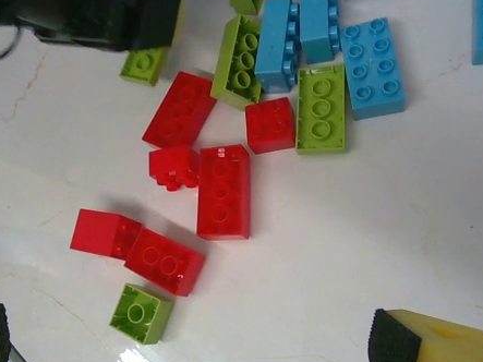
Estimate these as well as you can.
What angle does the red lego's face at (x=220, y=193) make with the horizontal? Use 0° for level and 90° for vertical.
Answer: 2°
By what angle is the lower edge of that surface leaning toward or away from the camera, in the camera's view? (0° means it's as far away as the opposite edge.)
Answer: toward by 14°
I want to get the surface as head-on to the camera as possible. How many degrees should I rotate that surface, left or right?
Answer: turn it right by 21°
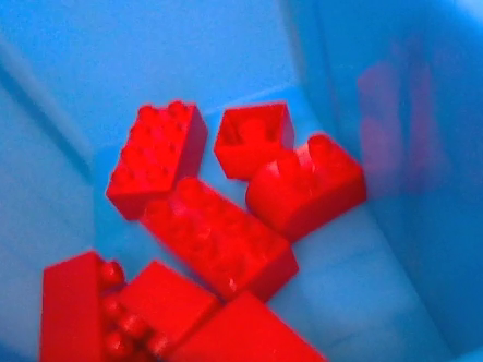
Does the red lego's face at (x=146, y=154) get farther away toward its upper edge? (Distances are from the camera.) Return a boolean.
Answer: true
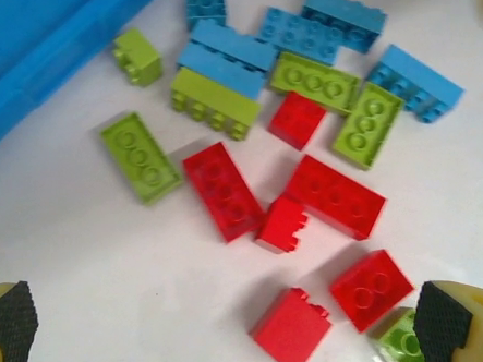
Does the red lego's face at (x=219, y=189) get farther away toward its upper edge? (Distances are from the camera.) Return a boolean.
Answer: true
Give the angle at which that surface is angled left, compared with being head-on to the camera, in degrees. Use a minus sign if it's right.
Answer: -5
